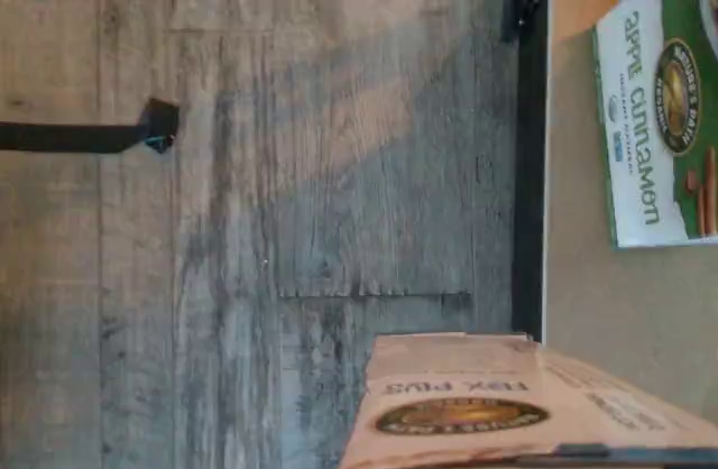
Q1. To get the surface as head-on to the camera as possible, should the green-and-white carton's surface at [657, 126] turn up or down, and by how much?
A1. Turn it 7 deg up

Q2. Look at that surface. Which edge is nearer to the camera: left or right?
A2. Right

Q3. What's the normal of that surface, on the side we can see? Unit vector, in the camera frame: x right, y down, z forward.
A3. [-0.99, 0.11, -0.07]

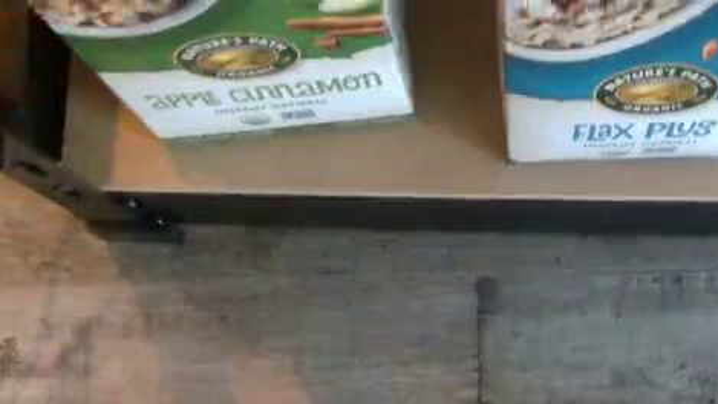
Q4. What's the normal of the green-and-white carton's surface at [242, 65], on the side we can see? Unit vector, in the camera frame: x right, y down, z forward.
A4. [0.07, 0.95, -0.32]

